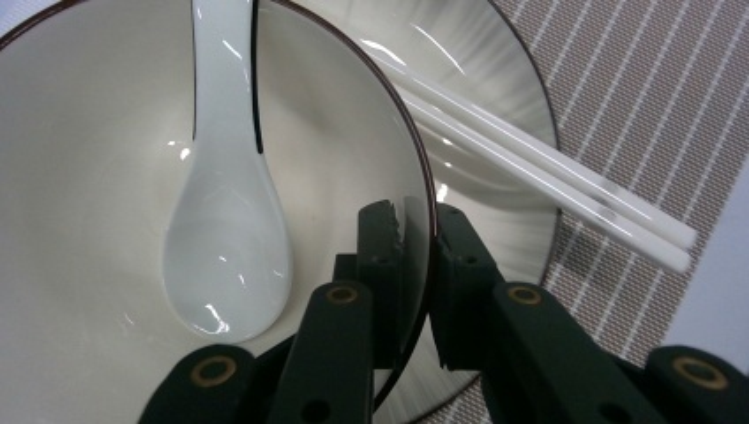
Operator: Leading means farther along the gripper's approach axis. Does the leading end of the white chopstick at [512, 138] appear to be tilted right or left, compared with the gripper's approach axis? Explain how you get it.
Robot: Ends: left [360, 51]; right [692, 243]
Axis, right to left (right, down, forward): x=-0.75, y=-0.57, z=0.34
Fingers: x=-0.01, y=-0.31, z=0.95
Result: left
